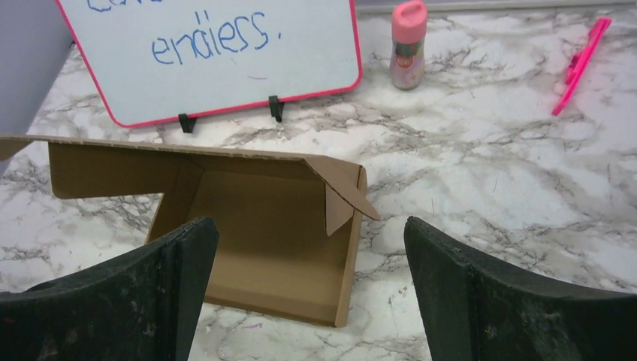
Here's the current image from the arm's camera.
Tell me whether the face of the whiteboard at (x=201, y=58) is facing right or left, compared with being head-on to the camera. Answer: left
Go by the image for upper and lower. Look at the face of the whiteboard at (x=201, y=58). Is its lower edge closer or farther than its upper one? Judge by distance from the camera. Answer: farther
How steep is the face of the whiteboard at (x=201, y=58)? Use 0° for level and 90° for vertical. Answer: 49 deg
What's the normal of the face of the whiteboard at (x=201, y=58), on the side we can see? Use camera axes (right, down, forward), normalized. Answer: (-0.11, 0.44, -0.89)
